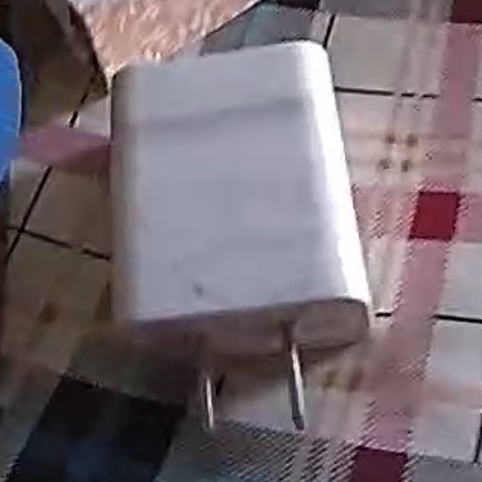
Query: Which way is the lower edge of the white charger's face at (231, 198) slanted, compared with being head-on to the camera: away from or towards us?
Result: Towards us
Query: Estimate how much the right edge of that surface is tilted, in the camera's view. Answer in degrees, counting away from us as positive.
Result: -8
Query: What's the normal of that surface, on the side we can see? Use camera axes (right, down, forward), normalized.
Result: [-0.12, -0.39, -0.91]
